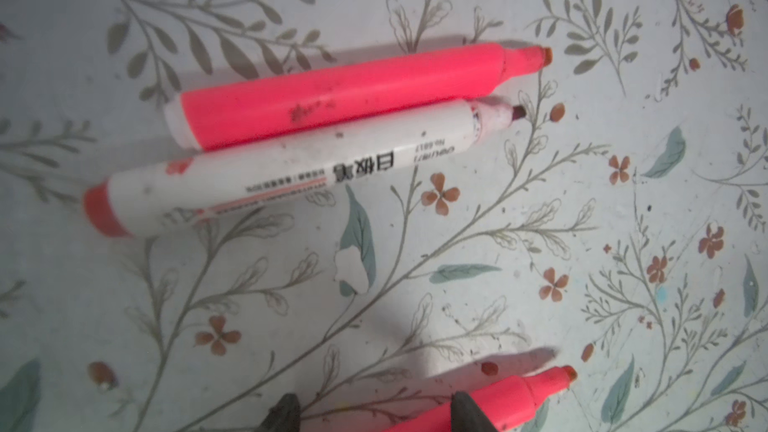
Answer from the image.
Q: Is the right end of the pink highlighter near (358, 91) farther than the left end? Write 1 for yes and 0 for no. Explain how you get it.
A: Ends: right (552, 53); left (169, 129)
Axis, left to right (right, down, forward): [0.94, -0.26, 0.24]
Result: 1
